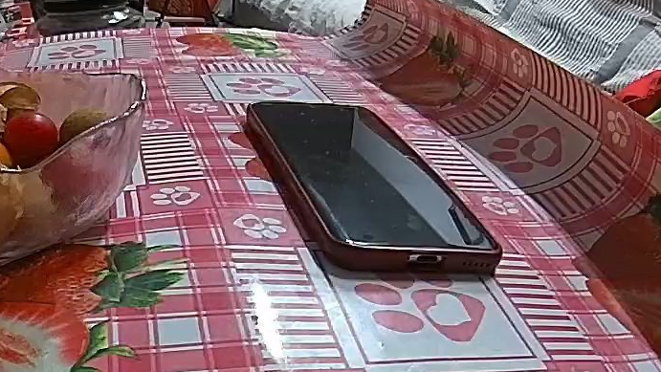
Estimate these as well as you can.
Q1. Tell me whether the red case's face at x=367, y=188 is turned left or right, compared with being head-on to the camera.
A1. Right

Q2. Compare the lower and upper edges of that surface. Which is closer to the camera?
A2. Lower

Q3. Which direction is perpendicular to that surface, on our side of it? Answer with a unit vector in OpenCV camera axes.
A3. [0.16, -0.89, -0.43]

